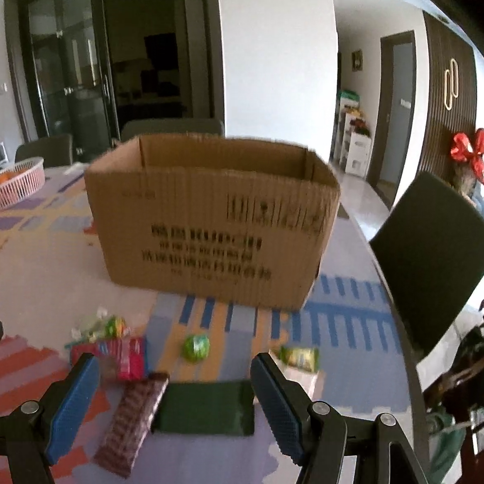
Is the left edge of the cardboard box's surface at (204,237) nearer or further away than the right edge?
Further away.

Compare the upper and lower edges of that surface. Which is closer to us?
Upper.

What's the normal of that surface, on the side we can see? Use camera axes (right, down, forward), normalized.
(-0.10, 0.57, -0.81)

